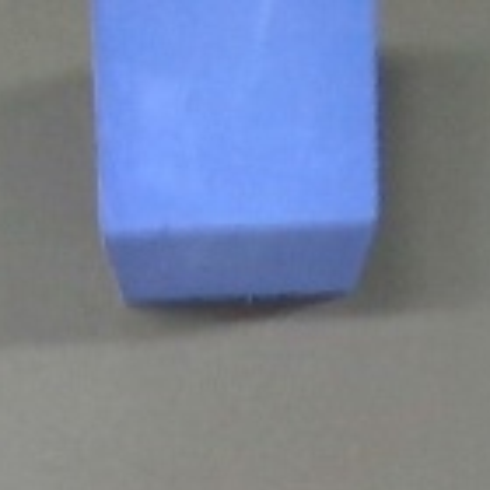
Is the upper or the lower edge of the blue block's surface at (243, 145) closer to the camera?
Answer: The lower edge.
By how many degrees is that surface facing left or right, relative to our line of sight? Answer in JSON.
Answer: {"direction": "right", "degrees": 2}
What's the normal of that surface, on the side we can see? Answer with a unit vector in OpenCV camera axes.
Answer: [0.04, -0.25, -0.97]
